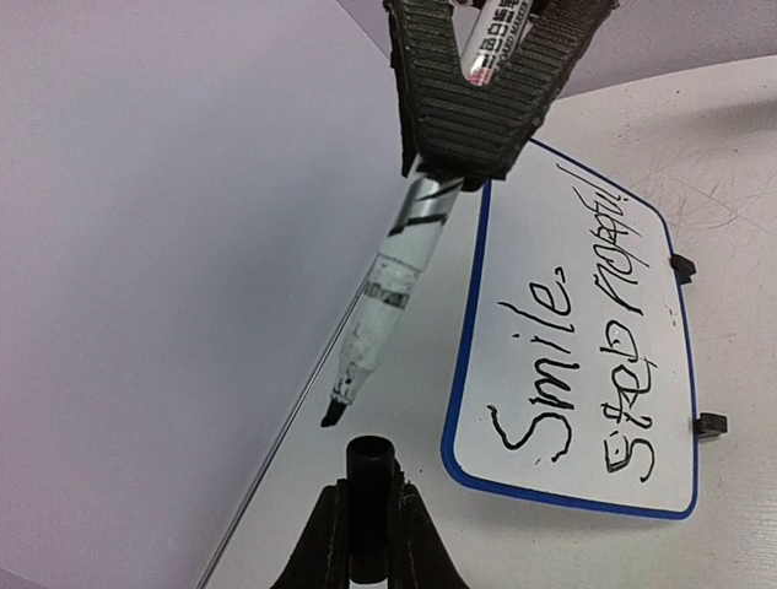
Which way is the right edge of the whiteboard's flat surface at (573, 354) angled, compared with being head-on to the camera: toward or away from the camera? Away
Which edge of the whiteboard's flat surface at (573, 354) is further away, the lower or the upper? Upper
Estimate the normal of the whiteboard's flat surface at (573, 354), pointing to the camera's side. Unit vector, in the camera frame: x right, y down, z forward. x=0.28, y=-0.47, z=-0.84
